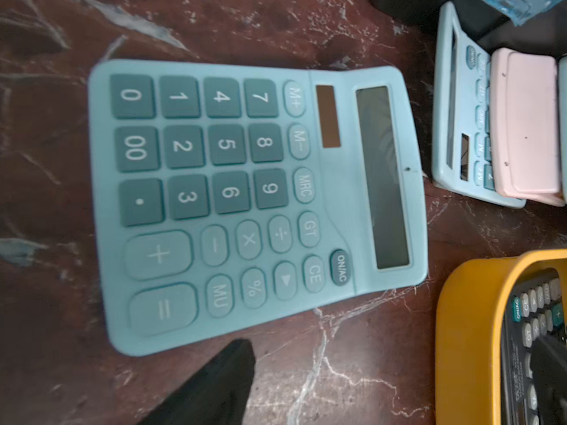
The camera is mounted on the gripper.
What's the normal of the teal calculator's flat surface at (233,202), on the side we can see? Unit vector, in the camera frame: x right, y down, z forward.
[0.05, -0.01, -1.00]
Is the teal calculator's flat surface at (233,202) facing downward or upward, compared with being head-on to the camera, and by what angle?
2° up
